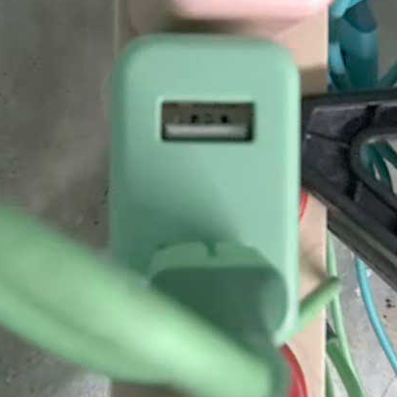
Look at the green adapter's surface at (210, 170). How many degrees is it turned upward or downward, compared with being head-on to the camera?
downward by 2°
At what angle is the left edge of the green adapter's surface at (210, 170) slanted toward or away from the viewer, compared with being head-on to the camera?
toward the viewer by 4°
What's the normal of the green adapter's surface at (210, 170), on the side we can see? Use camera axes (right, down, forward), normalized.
x=0.05, y=0.07, z=-1.00
